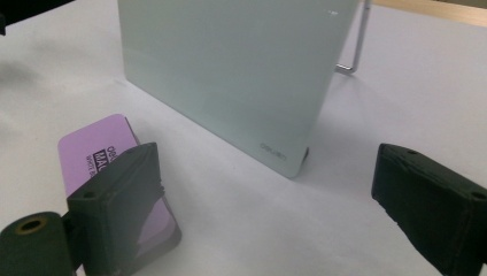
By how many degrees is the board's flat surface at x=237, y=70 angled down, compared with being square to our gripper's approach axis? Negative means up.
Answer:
10
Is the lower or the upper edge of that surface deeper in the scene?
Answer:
Lower.
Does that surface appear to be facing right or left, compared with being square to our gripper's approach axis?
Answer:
Left.
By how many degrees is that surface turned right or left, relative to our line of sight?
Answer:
Left by 40 degrees.
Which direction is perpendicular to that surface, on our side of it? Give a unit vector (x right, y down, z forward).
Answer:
x=-0.62, y=0.36, z=-0.70
